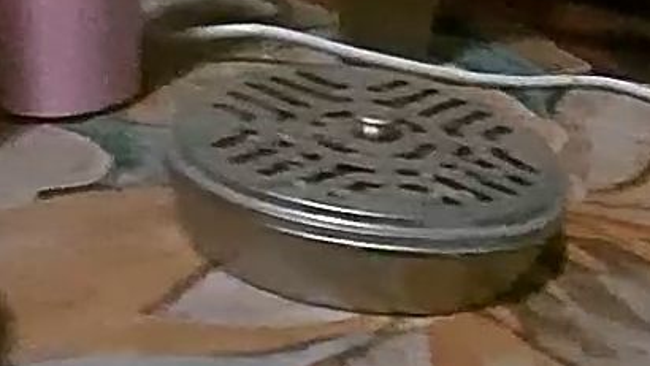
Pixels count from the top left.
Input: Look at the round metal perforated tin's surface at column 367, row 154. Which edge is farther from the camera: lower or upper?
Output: upper
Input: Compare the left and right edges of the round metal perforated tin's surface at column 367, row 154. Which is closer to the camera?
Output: left
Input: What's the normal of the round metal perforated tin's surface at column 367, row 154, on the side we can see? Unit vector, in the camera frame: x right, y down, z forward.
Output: x=0.11, y=-0.86, z=-0.49
